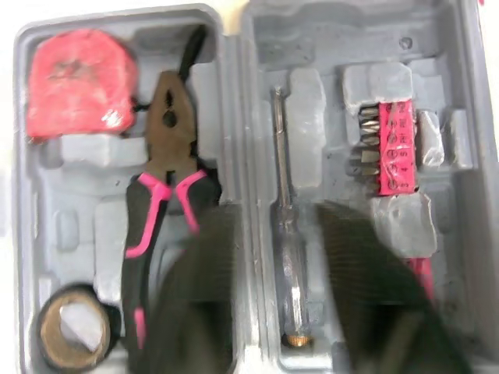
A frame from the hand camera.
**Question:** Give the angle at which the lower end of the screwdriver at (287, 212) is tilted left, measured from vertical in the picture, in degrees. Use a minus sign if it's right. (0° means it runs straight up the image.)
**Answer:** -6

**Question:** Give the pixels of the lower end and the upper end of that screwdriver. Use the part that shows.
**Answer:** (300, 346) and (275, 87)

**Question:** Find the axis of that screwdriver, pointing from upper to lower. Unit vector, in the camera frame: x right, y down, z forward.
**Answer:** (0.09, 0.99, -0.04)

